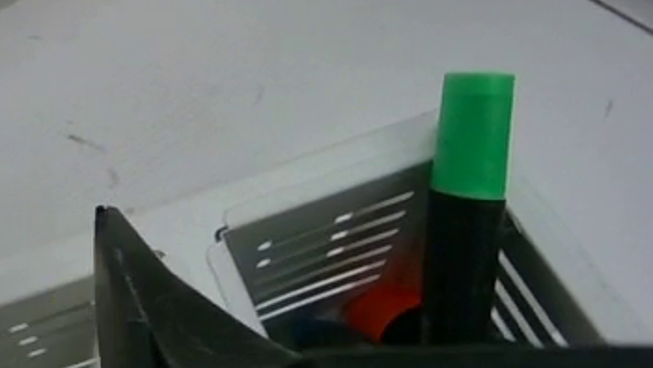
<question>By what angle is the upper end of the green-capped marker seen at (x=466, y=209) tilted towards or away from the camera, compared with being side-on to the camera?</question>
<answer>towards the camera by 5 degrees</answer>
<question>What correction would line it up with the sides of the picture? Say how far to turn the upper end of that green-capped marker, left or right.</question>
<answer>turn it left by 4 degrees</answer>
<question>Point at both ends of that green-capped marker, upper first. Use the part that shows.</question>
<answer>(x=475, y=72) and (x=456, y=348)</answer>
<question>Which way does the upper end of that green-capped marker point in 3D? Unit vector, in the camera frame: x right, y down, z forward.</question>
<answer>x=0.07, y=-0.99, z=-0.07</answer>
